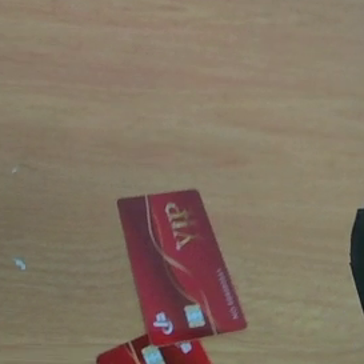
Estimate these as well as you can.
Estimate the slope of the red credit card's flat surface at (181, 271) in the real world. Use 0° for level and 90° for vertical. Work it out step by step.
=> Normal (right, down, forward): x=0.21, y=-0.53, z=-0.82
Up: x=0.21, y=-0.53, z=-0.82
Result: 0°
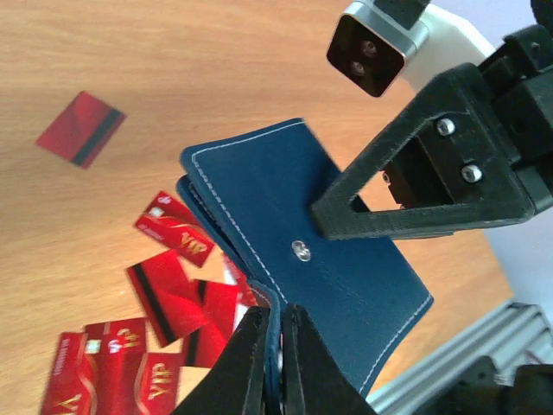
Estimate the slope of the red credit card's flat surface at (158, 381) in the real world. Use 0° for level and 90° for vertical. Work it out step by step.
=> Normal (right, down, forward): x=0.47, y=-0.36, z=-0.81
Up: x=0.47, y=-0.36, z=-0.81
Result: 0°
